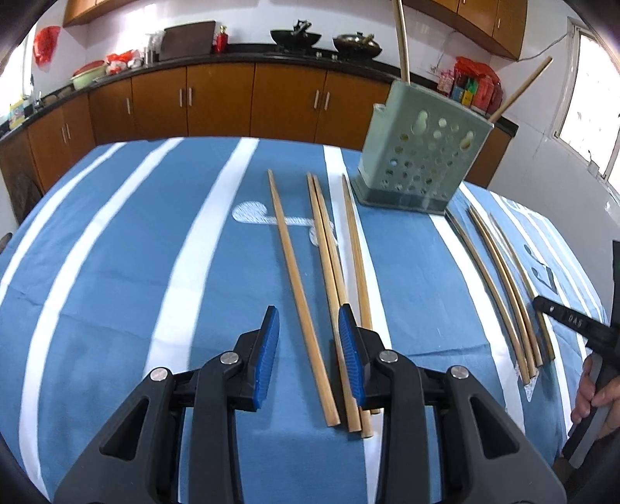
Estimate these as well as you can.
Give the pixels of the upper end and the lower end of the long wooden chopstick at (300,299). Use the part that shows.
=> (269,170) and (335,425)
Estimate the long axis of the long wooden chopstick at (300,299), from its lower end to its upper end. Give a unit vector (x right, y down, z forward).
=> (-0.24, -0.73, 0.64)
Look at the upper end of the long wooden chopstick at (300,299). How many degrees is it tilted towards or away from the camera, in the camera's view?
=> Away by 42 degrees
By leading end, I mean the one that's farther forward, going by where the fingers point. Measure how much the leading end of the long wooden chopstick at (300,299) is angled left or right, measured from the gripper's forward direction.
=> Left by 16 degrees
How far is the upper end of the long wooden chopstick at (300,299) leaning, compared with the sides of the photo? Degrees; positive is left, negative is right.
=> 14
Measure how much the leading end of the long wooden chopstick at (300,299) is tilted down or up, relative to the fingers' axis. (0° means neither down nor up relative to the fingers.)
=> Up by 33 degrees
